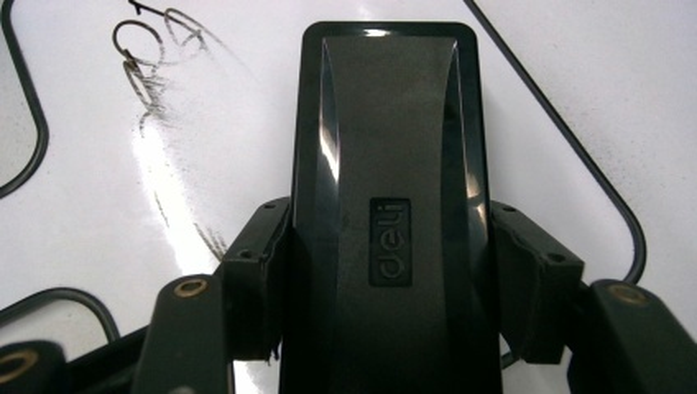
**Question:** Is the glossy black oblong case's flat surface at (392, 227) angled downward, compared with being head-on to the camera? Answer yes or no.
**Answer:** No

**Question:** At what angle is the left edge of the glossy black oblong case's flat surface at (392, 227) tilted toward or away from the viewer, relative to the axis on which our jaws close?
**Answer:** 3° away

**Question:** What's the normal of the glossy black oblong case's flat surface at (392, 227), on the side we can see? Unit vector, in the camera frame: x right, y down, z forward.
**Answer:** [-0.05, -0.23, -0.97]

